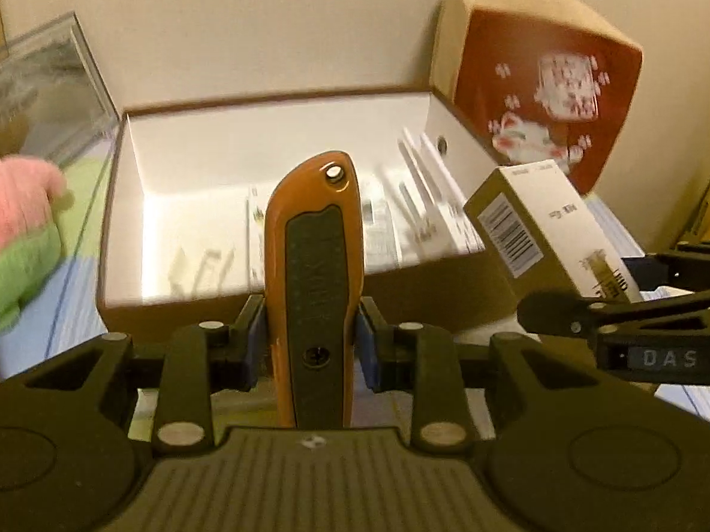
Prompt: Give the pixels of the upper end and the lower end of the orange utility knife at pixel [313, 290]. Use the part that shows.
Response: [318, 150] and [308, 428]

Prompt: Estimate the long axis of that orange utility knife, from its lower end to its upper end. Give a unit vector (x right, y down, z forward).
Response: (0.05, -0.98, -0.19)

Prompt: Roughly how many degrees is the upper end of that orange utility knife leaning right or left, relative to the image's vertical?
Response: right by 2 degrees

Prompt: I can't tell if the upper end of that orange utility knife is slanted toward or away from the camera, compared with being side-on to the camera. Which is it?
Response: toward the camera

